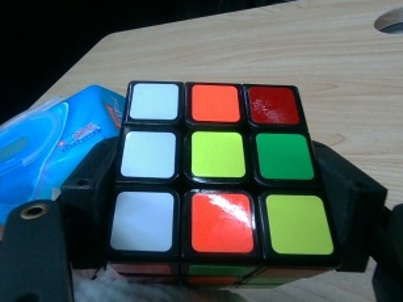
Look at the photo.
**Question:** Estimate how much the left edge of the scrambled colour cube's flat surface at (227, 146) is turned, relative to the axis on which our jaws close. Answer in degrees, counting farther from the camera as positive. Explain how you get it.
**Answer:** Normal (right, down, forward): x=0.05, y=-0.53, z=-0.84
Line between the fingertips: x=1.00, y=0.00, z=0.08
Result: 1

